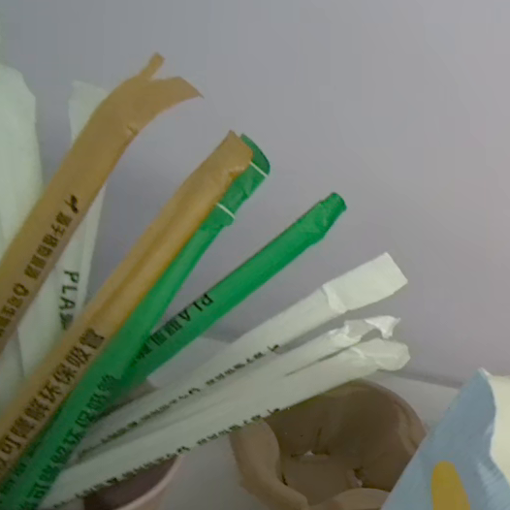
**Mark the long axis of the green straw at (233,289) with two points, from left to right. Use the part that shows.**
(106,391) and (344,200)

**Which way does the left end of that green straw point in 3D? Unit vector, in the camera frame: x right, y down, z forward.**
[-0.68, 0.64, 0.36]

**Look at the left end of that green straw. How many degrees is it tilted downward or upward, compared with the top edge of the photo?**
Down by 39°.

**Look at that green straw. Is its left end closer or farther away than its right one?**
Farther away.

